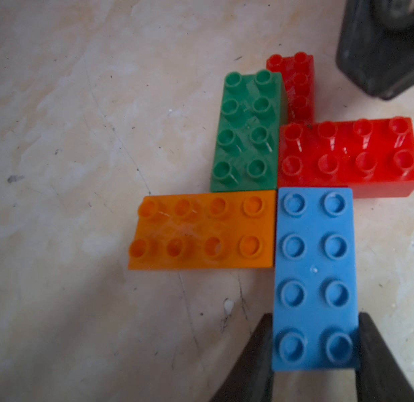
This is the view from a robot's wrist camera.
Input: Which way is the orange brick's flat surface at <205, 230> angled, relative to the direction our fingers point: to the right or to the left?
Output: To the left
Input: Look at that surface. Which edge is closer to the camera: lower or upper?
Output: The lower edge
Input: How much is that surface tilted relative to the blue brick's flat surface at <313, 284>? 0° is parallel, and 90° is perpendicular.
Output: 10°
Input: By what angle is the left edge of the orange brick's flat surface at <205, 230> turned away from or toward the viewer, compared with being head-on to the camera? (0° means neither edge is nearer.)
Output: Away from the viewer by 33°
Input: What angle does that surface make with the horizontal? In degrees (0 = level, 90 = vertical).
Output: 6°
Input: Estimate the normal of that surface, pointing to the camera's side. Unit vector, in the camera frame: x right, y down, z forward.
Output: x=-0.54, y=-0.24, z=-0.81
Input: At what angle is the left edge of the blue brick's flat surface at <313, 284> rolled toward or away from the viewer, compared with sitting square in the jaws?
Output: Toward the viewer by 1°
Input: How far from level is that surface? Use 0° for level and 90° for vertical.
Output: 5°
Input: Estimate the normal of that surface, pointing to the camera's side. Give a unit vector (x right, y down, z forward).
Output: x=-0.40, y=-0.30, z=-0.87
